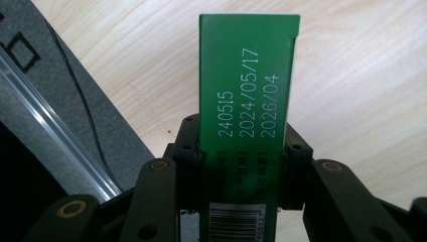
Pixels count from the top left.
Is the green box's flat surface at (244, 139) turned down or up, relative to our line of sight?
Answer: Down
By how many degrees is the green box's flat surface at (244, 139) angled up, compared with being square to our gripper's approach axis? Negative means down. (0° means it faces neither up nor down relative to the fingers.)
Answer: 4
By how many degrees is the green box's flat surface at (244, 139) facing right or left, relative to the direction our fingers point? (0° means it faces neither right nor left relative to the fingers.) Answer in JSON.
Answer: {"direction": "left", "degrees": 2}
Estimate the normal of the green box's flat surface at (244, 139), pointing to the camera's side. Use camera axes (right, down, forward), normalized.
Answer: x=-0.03, y=0.23, z=-0.97
